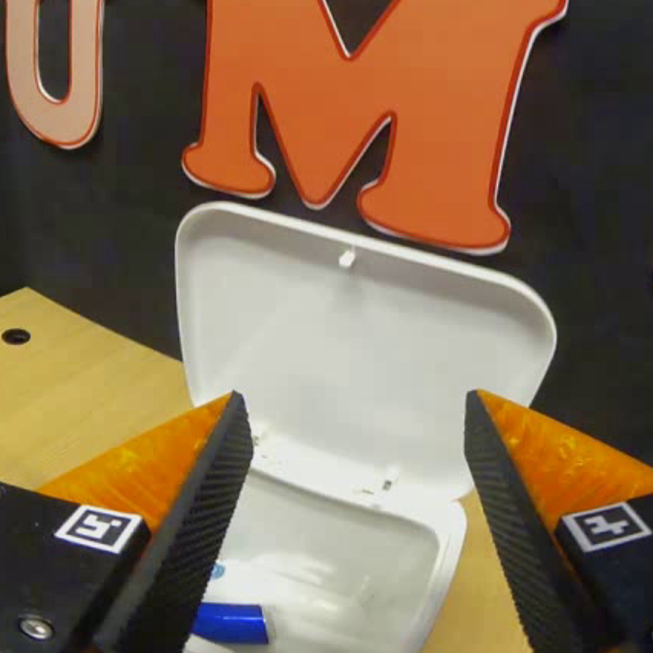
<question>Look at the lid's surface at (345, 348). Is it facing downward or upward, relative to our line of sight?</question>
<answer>down</answer>
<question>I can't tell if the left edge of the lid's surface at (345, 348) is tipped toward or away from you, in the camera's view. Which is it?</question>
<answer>away</answer>
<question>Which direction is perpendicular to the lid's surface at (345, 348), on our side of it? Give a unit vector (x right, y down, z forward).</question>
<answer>(-0.42, 0.49, -0.76)</answer>
